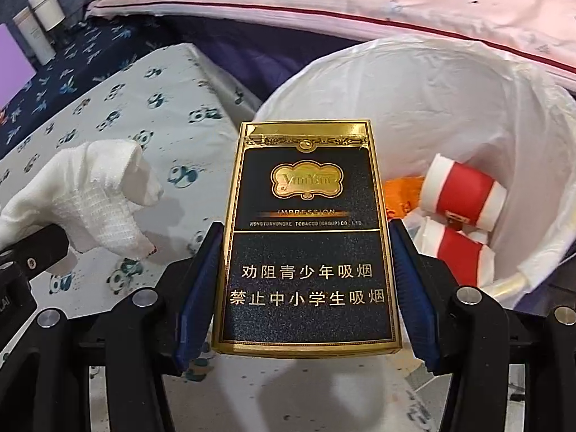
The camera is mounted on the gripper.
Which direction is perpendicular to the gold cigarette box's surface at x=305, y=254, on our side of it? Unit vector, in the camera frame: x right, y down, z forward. (-0.08, -0.48, -0.88)
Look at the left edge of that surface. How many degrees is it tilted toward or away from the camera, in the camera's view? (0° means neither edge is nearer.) 2 deg away.
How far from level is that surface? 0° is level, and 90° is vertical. 14 deg.
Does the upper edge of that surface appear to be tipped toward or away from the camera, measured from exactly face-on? Away.
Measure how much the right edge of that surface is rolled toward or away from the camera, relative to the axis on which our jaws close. 2 deg toward.
